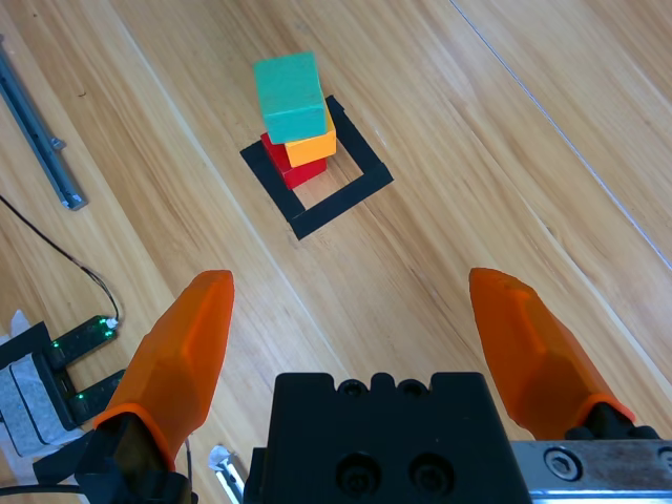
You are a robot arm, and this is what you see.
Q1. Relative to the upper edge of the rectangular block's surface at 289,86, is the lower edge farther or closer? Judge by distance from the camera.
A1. closer

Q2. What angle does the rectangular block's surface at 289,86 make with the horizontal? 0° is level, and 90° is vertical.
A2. 2 degrees

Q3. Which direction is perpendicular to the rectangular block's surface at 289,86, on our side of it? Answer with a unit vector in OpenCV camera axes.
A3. x=-0.03, y=-0.15, z=-0.99

